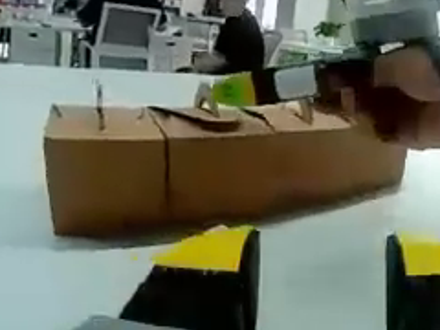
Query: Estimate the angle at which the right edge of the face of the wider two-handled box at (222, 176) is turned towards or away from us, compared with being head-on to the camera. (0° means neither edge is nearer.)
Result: 26° away from us
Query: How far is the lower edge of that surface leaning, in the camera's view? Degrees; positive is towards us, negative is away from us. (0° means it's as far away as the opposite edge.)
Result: -27
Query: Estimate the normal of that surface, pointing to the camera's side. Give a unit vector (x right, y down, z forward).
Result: (0.40, 0.39, -0.83)
